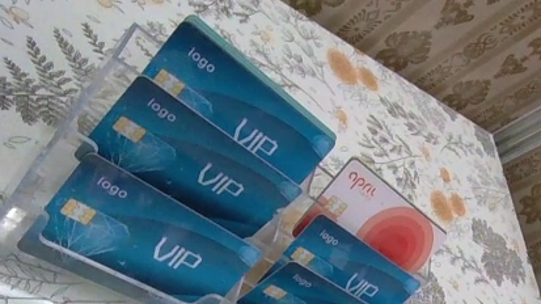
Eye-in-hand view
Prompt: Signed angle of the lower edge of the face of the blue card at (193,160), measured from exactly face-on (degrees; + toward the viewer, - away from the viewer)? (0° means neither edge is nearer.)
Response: -33

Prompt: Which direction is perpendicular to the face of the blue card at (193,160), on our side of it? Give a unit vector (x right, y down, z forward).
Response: x=-0.04, y=0.53, z=-0.85

